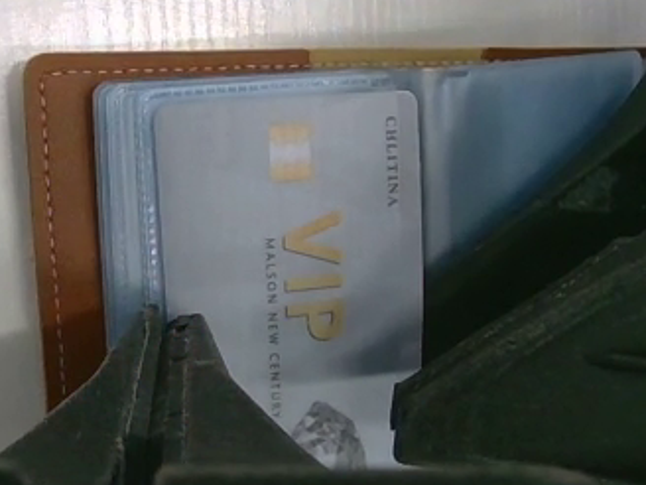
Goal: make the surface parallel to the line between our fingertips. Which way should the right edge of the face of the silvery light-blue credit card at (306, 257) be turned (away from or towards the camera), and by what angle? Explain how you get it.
Normal (right, down, forward): [0.44, 0.17, -0.88]
Line between the fingertips: [0.99, 0.00, 0.14]
Result: turn it 18 degrees towards the camera
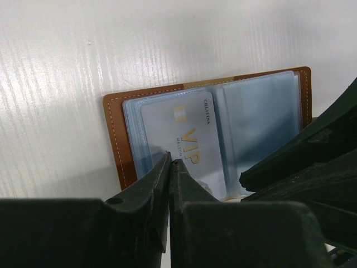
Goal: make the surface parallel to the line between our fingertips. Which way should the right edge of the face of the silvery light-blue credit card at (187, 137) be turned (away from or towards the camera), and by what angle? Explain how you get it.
Normal (right, down, forward): [0.40, 0.12, -0.91]
Line between the fingertips: [1.00, 0.00, -0.01]
Result: turn it 24 degrees towards the camera
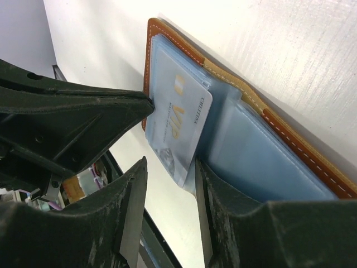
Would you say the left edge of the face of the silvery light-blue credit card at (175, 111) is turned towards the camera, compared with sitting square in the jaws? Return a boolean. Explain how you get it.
Normal (right, down, forward): [-0.83, 0.27, -0.49]
Line between the fingertips: [1.00, -0.01, -0.01]
Result: false
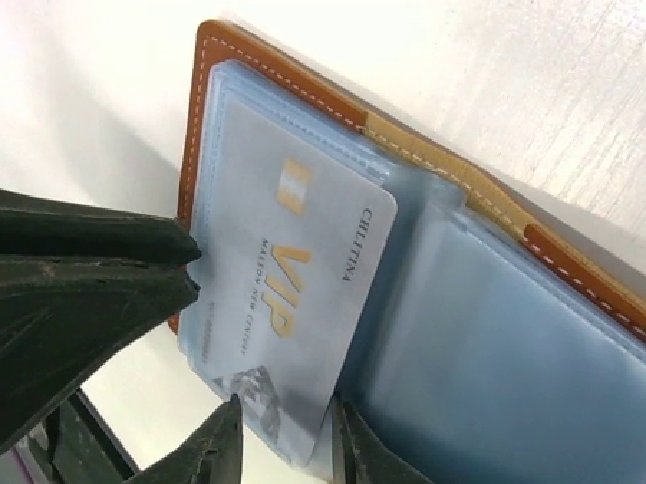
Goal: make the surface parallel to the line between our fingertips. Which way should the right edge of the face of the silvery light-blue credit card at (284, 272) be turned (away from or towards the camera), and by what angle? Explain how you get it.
Normal (right, down, forward): [-0.70, 0.19, -0.69]
Line between the fingertips: [1.00, -0.01, 0.02]
Result: turn it 46 degrees away from the camera
